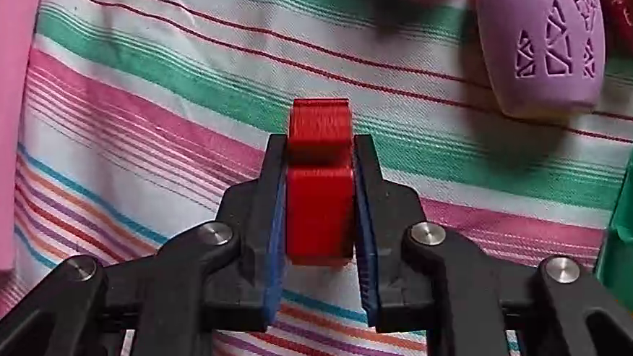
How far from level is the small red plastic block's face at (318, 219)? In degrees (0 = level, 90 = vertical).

14°

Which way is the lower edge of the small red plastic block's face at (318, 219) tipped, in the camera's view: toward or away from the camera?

away

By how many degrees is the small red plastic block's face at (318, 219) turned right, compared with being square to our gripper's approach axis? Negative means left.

-3

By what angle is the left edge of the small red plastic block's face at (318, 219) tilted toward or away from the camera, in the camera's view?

3° away

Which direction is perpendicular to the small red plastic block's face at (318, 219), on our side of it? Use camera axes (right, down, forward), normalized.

x=-0.05, y=0.13, z=-0.99

